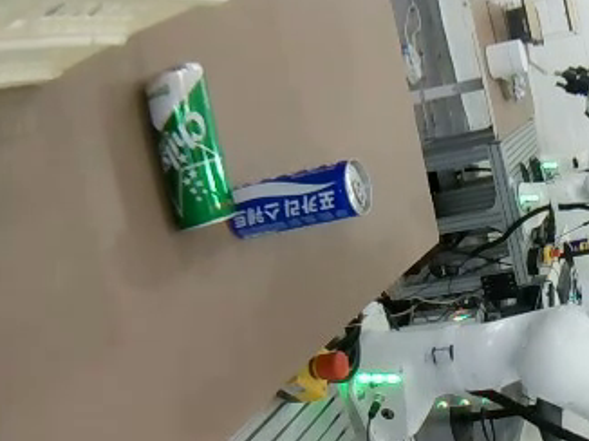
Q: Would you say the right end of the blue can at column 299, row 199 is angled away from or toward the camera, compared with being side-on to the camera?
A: toward the camera
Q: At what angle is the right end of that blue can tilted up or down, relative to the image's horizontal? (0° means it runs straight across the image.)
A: up by 12°
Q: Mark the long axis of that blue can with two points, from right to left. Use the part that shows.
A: column 370, row 186 and column 228, row 215
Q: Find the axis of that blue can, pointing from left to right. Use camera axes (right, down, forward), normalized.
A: x=0.88, y=-0.16, z=-0.44
